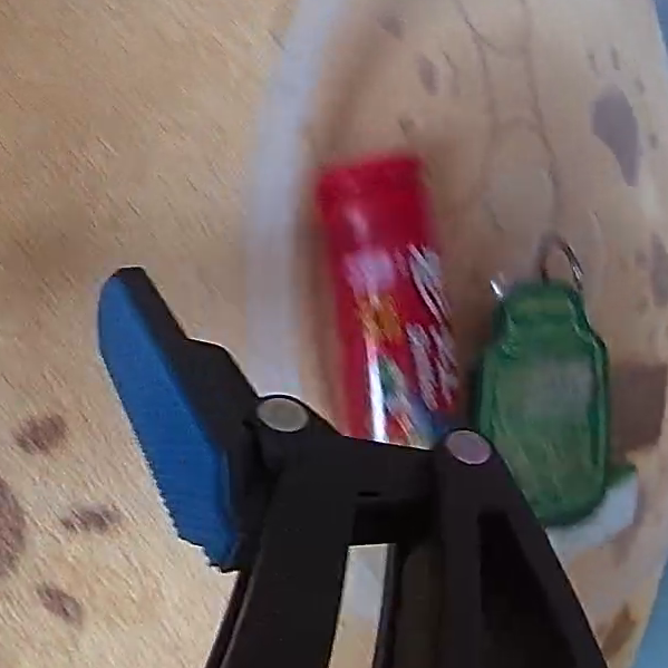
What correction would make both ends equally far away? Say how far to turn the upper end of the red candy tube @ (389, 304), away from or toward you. Turn it away from me by 3°
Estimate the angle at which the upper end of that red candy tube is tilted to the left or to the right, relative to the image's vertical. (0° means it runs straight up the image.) To the left by 8°
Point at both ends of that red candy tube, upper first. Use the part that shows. (361, 158) and (403, 452)
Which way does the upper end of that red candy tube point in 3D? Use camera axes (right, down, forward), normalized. [-0.18, -0.98, -0.06]
